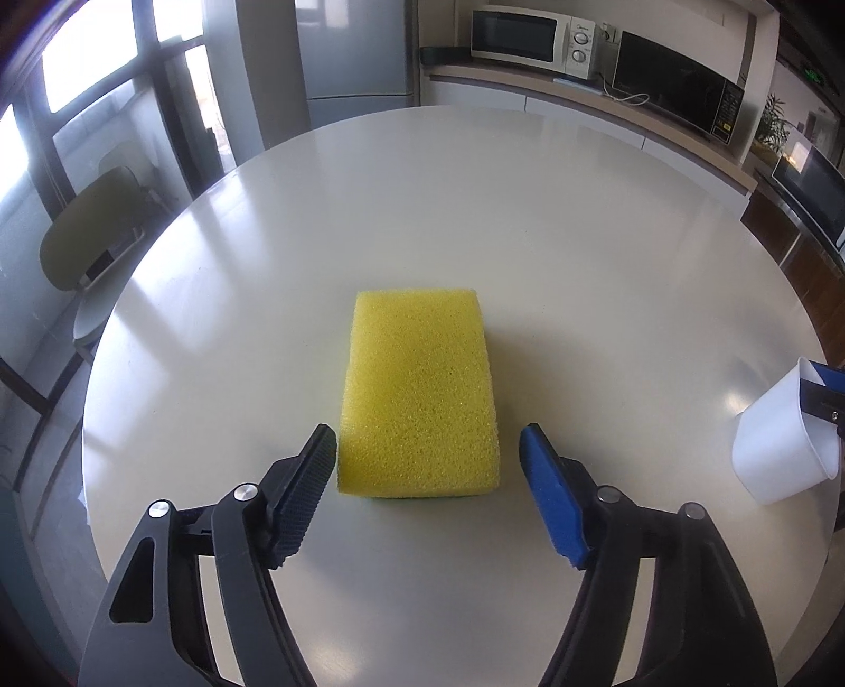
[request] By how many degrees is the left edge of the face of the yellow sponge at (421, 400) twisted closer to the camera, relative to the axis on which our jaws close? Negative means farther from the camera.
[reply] 0
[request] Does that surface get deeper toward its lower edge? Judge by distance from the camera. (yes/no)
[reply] no
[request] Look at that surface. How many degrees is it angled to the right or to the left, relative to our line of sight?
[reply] 0°
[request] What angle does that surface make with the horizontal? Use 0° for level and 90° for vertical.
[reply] 3°
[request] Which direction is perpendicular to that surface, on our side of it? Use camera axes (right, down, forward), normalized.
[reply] [0.00, -0.54, -0.84]
